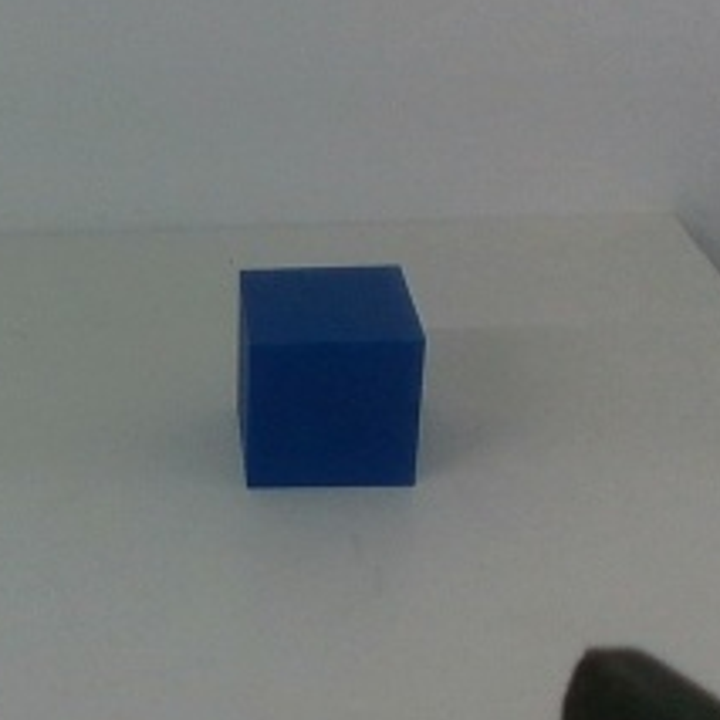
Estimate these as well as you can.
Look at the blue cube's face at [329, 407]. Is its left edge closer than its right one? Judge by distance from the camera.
Yes.
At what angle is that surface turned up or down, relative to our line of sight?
35° down.
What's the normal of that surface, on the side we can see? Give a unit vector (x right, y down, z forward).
(0.15, 0.54, -0.83)
